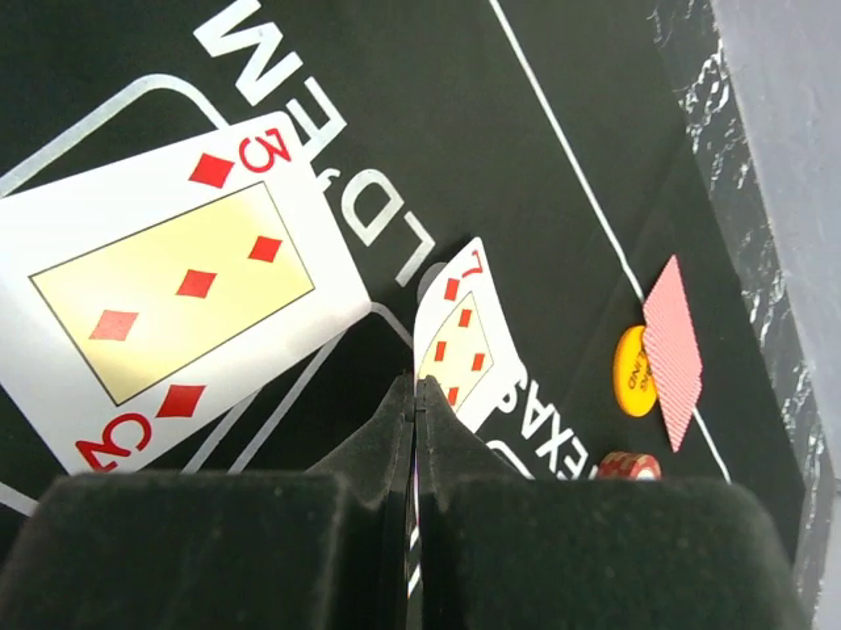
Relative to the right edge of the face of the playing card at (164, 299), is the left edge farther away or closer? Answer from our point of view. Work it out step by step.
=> Normal (right, down, forward): [0.67, 0.00, -0.75]
Result: closer
